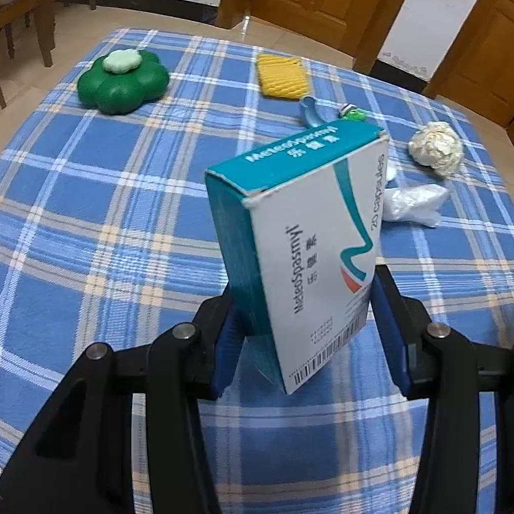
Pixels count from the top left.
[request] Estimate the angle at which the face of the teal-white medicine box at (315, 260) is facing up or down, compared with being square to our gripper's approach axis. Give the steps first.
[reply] Normal (right, down, forward): (0.55, 0.45, -0.70)
Fingers: (0.16, -0.46, 0.87)
Result: down by 9°
